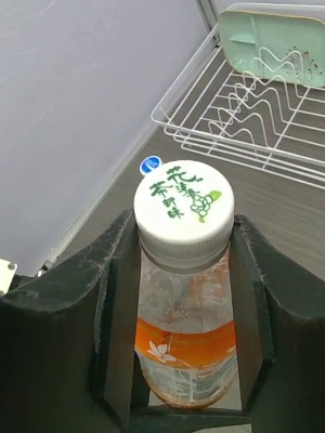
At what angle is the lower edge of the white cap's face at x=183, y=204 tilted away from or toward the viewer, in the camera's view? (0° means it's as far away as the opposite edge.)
toward the viewer by 27 deg
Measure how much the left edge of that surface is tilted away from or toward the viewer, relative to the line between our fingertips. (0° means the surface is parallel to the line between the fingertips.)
away from the viewer by 1 deg
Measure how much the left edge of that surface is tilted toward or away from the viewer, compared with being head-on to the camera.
away from the viewer by 3 deg
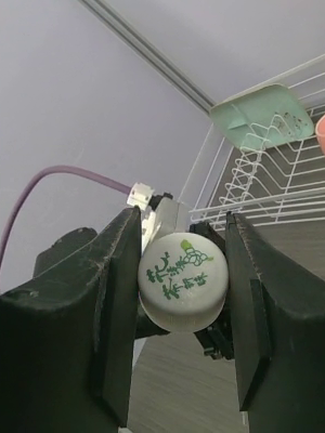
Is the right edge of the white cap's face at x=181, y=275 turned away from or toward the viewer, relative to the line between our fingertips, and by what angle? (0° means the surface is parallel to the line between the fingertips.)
away from the viewer by 3 deg
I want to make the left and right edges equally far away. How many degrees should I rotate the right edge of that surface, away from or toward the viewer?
turn it toward the viewer by 3 deg
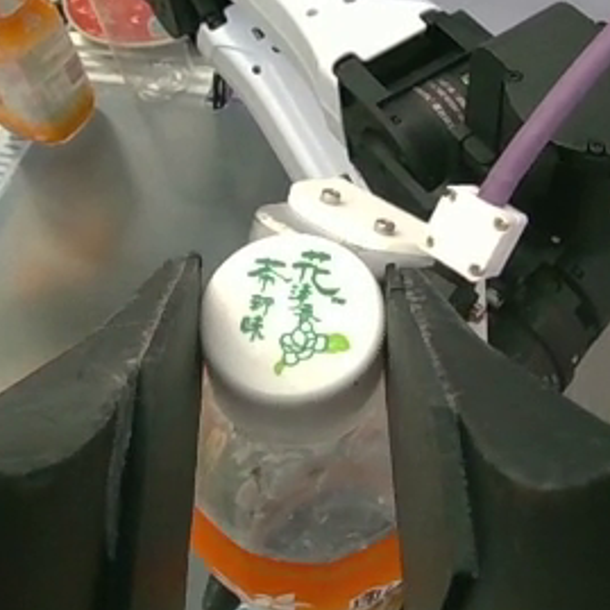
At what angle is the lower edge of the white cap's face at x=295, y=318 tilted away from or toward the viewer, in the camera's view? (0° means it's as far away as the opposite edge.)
toward the viewer by 29 deg
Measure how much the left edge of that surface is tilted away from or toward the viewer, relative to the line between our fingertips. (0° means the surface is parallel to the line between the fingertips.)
away from the viewer by 2 deg
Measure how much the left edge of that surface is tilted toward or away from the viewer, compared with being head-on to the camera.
away from the viewer by 3 deg
